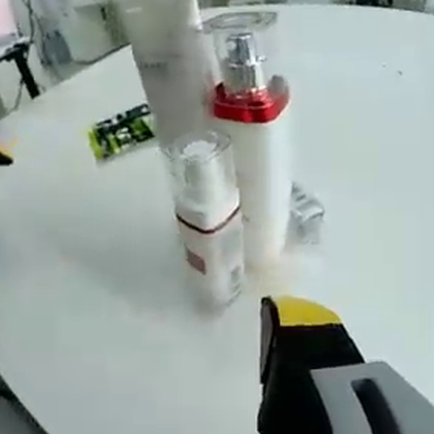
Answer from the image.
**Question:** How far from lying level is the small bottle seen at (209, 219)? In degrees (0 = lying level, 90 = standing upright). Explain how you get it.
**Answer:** Ends: upper (193, 132); lower (220, 307)
Axis, lower to upper (right, down, forward): (-0.12, -0.77, -0.62)
Up: (-0.11, -0.71, -0.70)
Result: 84°

